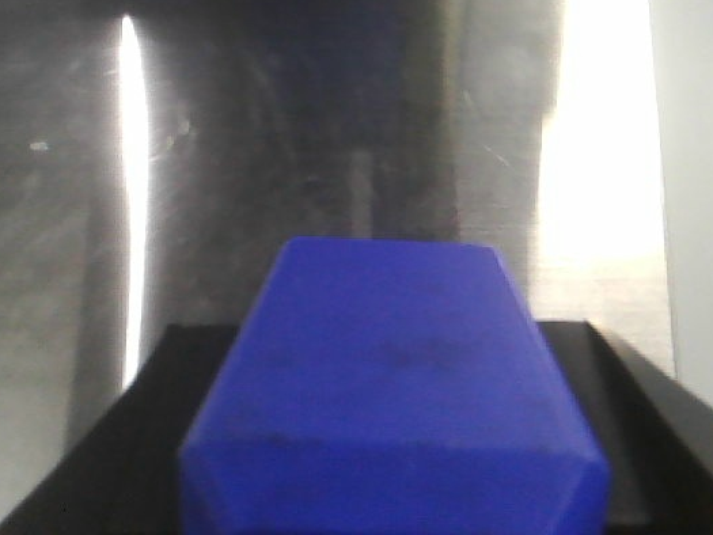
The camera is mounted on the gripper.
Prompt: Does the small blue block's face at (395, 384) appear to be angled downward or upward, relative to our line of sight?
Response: upward

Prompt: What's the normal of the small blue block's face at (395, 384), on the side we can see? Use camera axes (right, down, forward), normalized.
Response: x=-0.01, y=-0.91, z=-0.41

